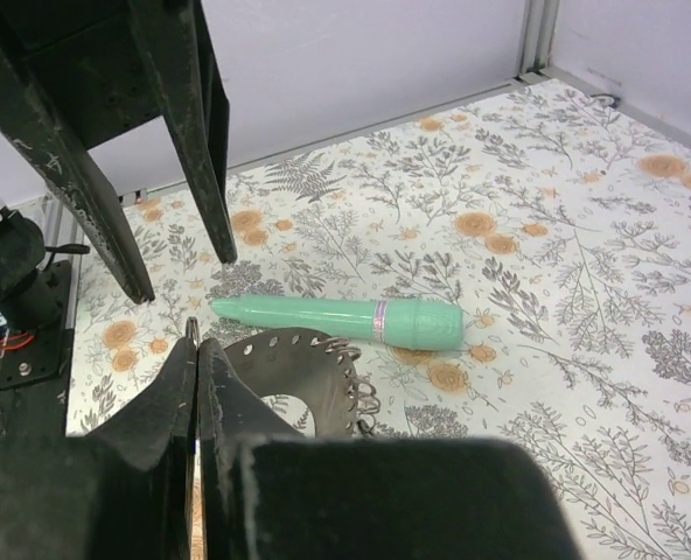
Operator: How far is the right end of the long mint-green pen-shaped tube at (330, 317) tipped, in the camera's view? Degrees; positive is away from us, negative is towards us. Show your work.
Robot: Ends: right (463, 330); left (211, 305)
Axis, left to right (right, down, forward): x=0.96, y=0.06, z=-0.27
Result: -18
